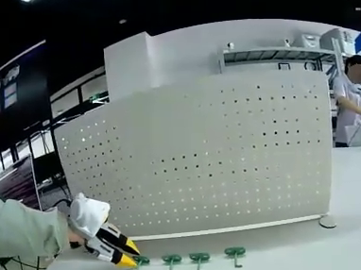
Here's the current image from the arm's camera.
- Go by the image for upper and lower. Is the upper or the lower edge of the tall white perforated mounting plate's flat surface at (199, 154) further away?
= Lower.
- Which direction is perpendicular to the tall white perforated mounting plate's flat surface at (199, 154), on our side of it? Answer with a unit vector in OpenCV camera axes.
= [-0.21, 0.11, -0.97]
